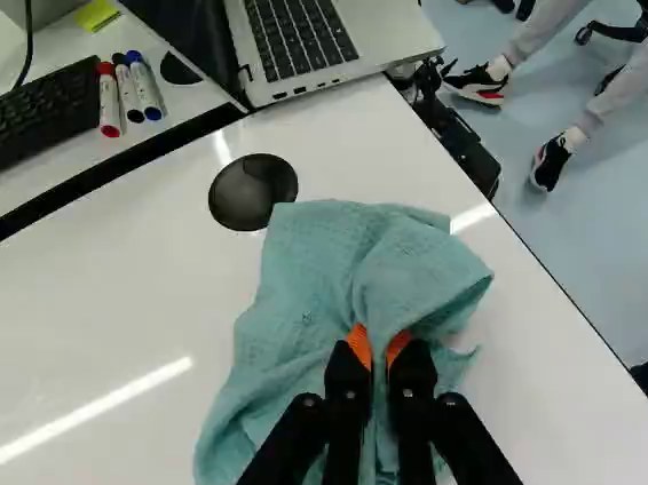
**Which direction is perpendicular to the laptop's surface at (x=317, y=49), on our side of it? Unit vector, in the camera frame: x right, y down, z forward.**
(-0.21, -0.45, -0.87)

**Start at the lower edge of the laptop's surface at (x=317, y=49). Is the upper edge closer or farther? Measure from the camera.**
Farther

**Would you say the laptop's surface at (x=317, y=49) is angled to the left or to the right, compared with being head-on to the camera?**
Left

